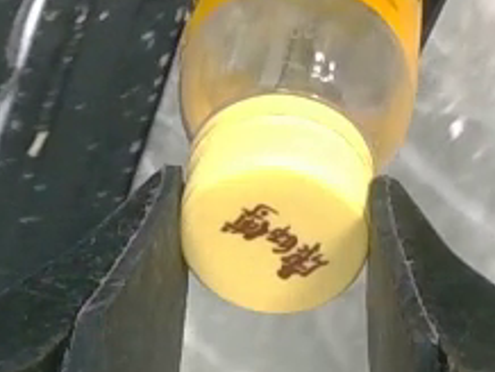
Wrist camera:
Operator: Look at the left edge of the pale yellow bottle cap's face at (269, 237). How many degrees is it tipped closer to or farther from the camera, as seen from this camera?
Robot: 2° closer.
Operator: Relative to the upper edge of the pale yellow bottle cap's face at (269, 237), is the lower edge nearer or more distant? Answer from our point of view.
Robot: More distant.
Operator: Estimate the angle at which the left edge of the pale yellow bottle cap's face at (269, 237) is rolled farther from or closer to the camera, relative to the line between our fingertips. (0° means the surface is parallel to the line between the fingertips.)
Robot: 4° closer.
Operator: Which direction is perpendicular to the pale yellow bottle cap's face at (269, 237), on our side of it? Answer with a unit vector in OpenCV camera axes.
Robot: [0.00, 0.53, -0.85]
